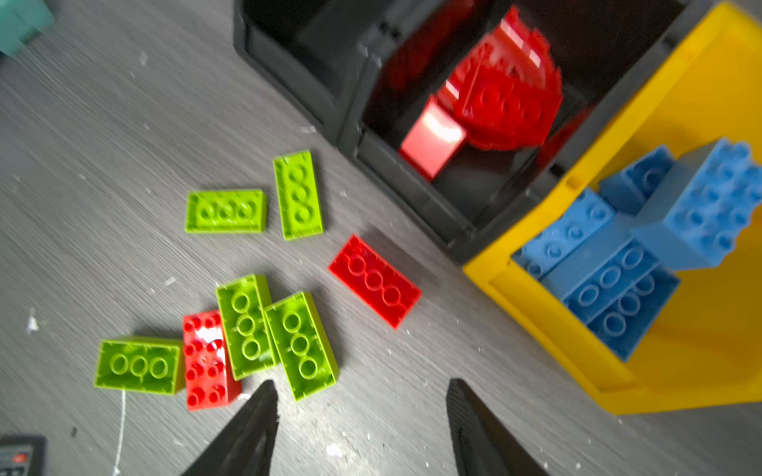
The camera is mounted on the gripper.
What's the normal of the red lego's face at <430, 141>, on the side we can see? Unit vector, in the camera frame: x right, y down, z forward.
x=-0.44, y=0.31, z=-0.85

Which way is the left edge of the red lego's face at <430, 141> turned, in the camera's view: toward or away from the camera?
away

